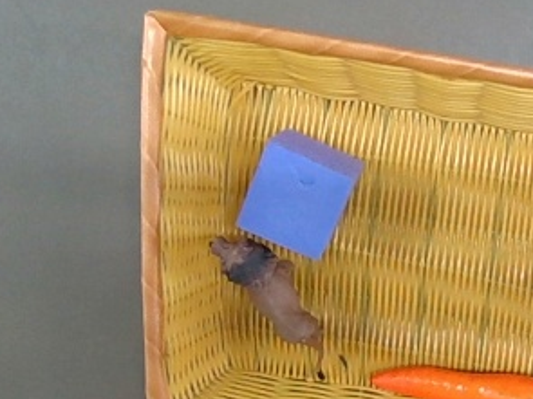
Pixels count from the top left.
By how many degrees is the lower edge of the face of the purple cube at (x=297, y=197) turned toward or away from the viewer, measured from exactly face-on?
11° away from the viewer
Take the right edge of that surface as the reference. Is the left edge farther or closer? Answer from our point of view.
farther
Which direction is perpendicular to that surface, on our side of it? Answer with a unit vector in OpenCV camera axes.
(-0.23, 0.19, -0.96)
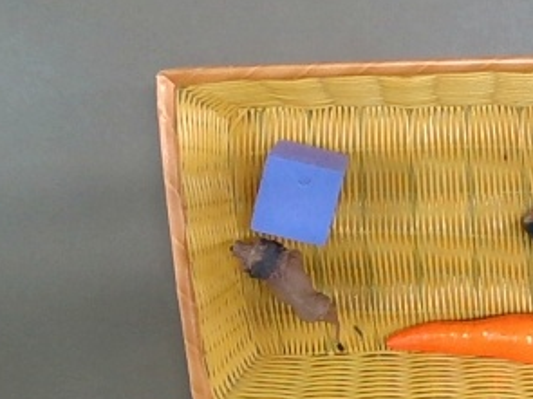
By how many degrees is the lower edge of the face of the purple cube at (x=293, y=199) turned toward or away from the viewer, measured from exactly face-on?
13° away from the viewer
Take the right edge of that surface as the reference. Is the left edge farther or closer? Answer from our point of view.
farther
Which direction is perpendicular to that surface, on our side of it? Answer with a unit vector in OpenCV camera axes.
(-0.19, 0.22, -0.96)
